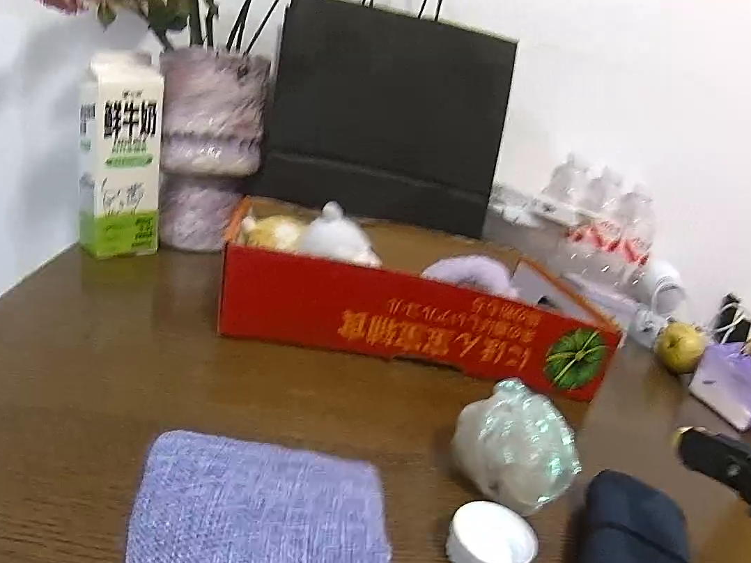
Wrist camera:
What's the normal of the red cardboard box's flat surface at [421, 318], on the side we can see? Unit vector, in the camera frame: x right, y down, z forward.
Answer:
[0.14, 0.35, -0.92]
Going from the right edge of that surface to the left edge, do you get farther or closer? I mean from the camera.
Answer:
Closer.
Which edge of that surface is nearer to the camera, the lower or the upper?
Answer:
Upper.
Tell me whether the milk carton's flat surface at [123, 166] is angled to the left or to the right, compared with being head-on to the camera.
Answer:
Right.
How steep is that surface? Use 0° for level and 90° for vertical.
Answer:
89°.
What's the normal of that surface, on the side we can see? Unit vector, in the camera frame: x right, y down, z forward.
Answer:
[0.69, 0.32, -0.65]
